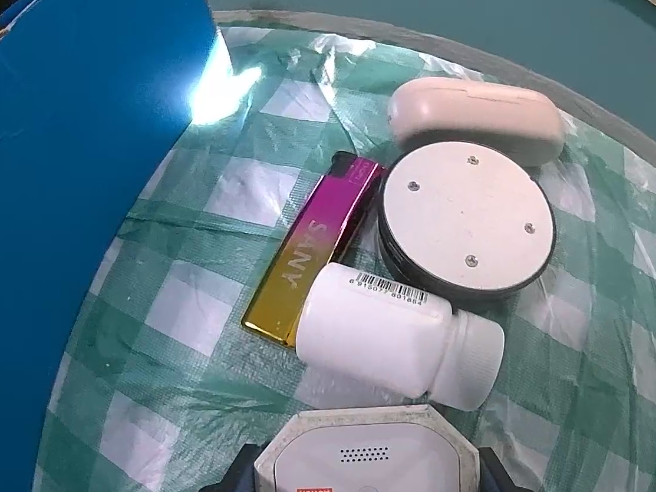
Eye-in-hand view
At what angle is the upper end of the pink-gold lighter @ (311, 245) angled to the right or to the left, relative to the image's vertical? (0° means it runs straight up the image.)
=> Right by 30 degrees.
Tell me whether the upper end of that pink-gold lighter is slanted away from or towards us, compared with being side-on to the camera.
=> Away.
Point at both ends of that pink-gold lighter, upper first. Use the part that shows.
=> (366, 156) and (260, 337)
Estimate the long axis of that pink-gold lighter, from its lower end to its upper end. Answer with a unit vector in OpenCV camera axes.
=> x=0.45, y=-0.81, z=0.36
